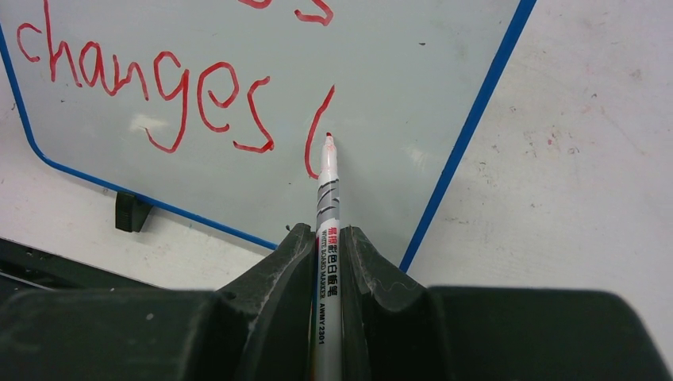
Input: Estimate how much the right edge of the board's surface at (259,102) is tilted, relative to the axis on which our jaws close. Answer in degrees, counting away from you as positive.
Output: -15
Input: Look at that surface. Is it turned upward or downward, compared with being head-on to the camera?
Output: downward
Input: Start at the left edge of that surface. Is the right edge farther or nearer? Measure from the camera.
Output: nearer
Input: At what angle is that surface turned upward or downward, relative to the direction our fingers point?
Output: upward by 20°
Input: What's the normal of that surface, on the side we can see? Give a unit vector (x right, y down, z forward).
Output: (-0.24, 0.49, -0.84)
